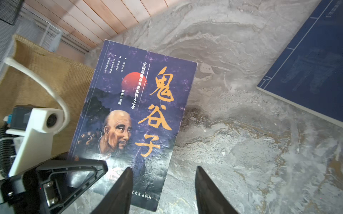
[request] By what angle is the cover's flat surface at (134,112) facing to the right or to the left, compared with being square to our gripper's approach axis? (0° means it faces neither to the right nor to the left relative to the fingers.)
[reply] left by 6°
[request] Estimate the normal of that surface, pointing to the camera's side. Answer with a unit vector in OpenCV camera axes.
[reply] [-0.04, -0.10, -0.99]
